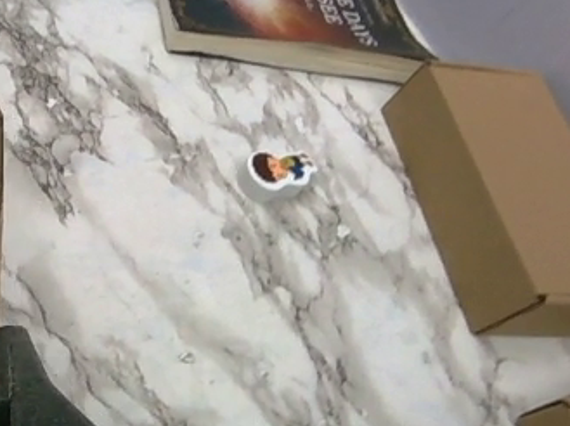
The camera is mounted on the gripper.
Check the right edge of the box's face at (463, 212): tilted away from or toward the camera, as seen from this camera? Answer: toward
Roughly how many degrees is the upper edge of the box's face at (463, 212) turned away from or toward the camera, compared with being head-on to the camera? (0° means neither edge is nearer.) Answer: 6 degrees away
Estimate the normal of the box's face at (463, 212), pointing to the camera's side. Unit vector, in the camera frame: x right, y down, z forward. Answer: x=-0.84, y=-0.07, z=-0.54
